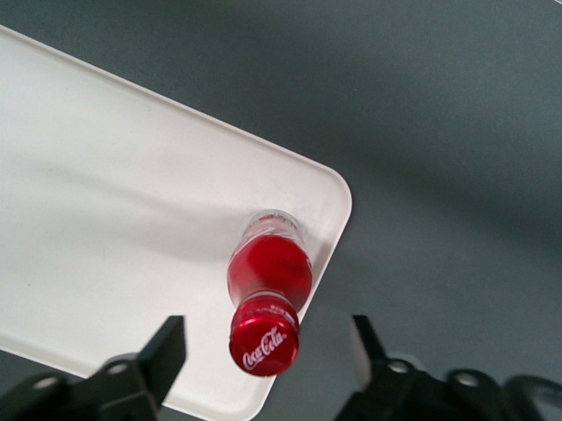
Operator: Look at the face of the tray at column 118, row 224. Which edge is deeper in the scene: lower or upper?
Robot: Lower
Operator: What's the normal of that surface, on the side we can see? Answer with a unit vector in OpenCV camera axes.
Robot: [0.04, 0.14, -0.99]
